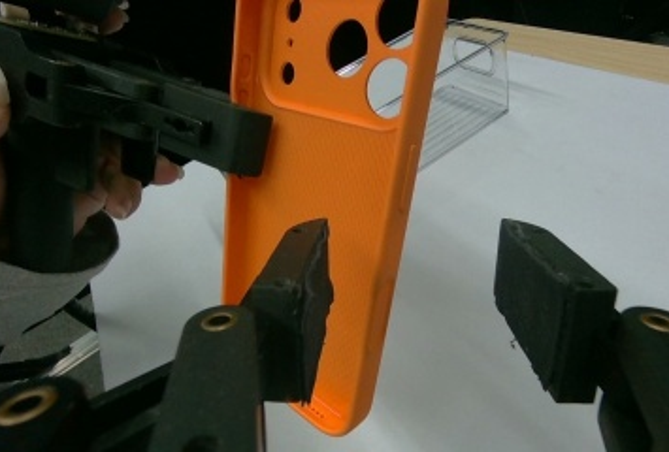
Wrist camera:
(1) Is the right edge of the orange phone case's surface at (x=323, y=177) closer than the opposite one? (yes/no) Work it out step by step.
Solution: Normal (right, down, forward): [-0.62, 0.14, -0.77]
Result: Yes
